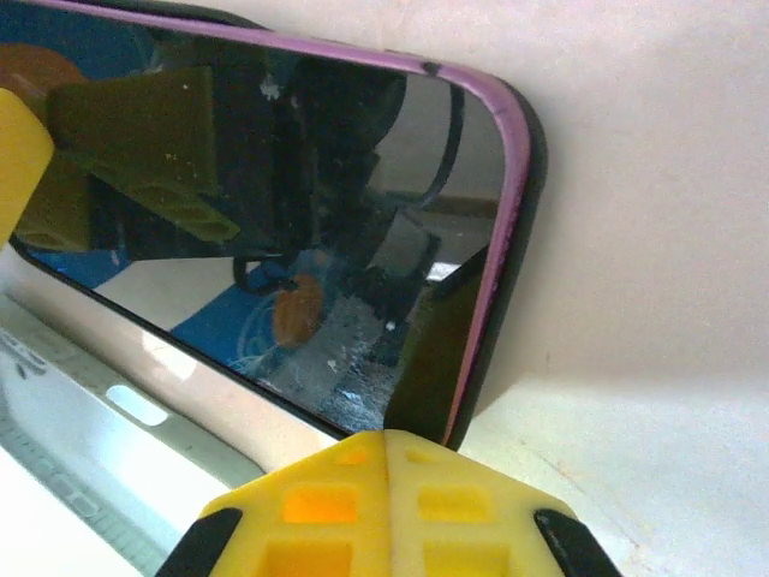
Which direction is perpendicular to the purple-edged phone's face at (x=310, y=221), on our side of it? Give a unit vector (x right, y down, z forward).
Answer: (-0.45, 0.34, -0.82)
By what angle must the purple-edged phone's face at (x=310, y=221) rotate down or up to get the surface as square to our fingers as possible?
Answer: turn it down by 4°
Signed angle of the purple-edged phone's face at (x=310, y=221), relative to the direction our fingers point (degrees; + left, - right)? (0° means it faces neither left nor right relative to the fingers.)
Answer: 27
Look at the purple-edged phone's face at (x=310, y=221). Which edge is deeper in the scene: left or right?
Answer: the left edge
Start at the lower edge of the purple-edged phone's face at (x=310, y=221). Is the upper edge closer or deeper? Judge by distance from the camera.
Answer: closer
